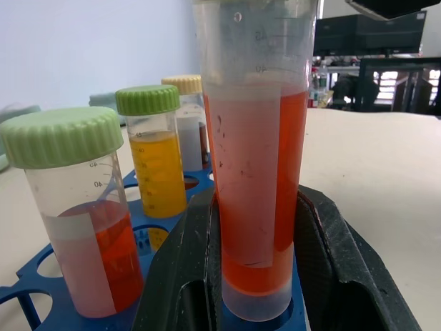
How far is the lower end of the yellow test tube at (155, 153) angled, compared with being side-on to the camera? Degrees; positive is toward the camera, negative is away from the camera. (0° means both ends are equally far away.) -21
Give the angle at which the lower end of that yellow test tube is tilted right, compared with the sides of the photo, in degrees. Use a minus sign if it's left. 11
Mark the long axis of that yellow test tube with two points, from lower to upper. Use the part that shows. (168, 217) and (142, 86)
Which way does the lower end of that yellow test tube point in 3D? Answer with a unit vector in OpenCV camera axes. (0.09, 0.91, 0.41)
